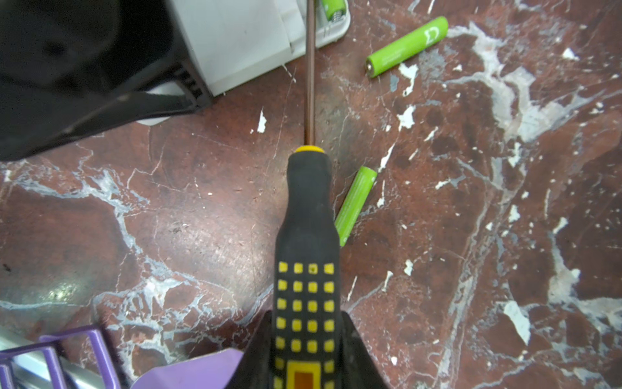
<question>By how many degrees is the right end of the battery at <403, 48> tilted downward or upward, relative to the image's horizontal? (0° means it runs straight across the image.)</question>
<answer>Up by 29°</answer>
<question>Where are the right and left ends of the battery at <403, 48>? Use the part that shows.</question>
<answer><448, 24> and <365, 69></answer>
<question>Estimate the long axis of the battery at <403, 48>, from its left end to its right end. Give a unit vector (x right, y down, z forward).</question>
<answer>(0.90, -0.43, -0.02)</answer>
